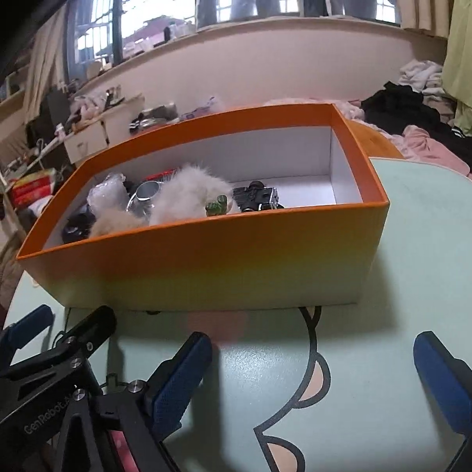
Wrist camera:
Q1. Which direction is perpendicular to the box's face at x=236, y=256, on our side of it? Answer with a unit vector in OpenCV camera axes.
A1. (-0.12, 0.72, -0.68)

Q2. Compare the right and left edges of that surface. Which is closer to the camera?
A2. right

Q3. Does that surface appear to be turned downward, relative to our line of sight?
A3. yes

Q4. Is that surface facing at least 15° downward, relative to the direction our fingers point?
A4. yes

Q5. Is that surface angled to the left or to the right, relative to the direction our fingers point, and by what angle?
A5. right by 7°

